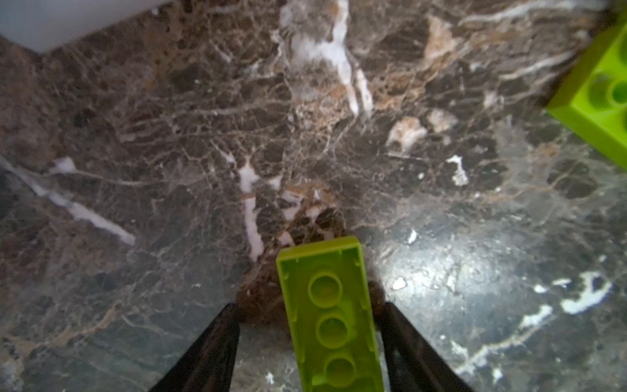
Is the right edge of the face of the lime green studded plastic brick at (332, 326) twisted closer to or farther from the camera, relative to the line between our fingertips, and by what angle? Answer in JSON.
{"direction": "none", "degrees": 0}
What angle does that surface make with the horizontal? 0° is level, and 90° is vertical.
2°
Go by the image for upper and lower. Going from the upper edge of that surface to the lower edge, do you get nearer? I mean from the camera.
Nope
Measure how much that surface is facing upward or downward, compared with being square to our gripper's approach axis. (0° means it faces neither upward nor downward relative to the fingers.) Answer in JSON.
{"direction": "up", "degrees": 20}
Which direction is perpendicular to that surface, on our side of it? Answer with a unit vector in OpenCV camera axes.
[0.04, 0.14, -0.99]
